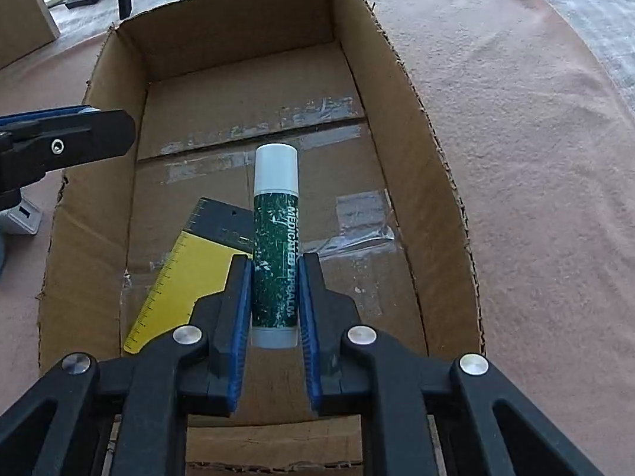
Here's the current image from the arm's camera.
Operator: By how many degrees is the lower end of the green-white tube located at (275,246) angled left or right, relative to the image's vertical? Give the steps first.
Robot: Ends: lower (273,348); upper (277,143)
Result: 1° left
